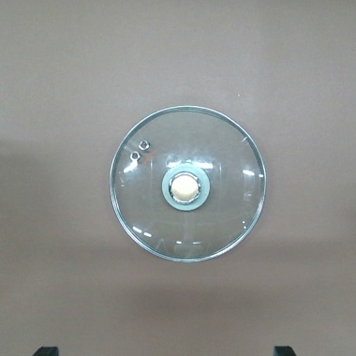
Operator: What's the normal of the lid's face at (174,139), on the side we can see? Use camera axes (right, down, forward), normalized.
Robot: (-0.05, 0.03, -1.00)
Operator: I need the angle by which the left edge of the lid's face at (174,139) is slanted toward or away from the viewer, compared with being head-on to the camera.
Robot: away by 4°
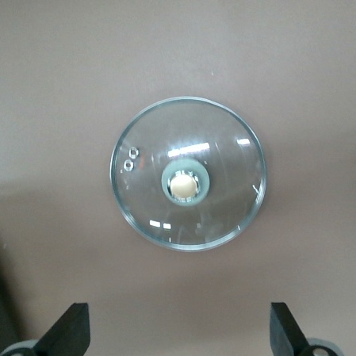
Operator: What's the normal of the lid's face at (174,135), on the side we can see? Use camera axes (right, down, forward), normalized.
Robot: (-0.10, 0.20, -0.97)
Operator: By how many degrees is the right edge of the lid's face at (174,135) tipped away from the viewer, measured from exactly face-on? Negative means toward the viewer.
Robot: -6
